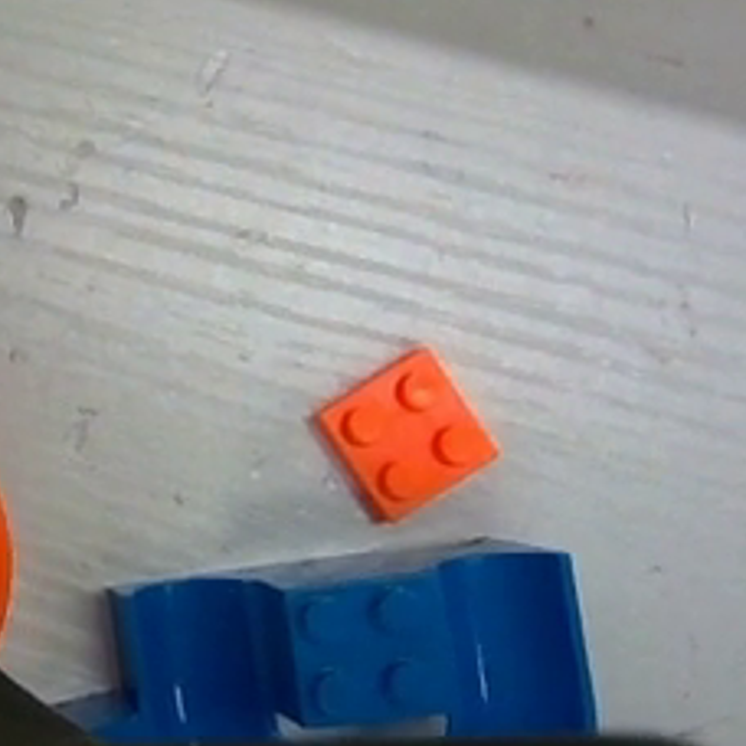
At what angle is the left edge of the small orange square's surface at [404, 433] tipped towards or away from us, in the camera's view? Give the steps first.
Normal (right, down, forward): x=0.34, y=-0.07, z=-0.94
Result: towards us by 21 deg

